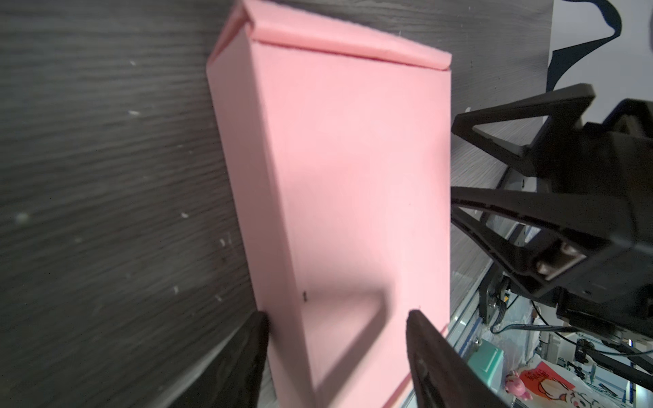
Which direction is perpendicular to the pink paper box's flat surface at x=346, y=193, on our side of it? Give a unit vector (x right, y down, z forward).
(0.60, 0.14, -0.79)
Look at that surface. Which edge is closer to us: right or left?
left
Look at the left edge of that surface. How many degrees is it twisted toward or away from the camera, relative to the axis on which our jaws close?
toward by 38 degrees
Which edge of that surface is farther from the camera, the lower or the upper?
lower
